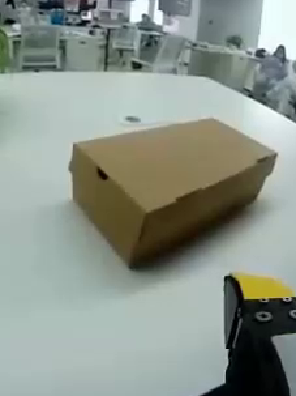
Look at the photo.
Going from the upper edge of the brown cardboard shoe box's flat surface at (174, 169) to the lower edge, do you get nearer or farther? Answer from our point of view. nearer
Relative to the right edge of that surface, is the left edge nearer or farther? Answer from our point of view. nearer
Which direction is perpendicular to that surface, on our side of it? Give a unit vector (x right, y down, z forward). (0.18, -0.79, -0.59)
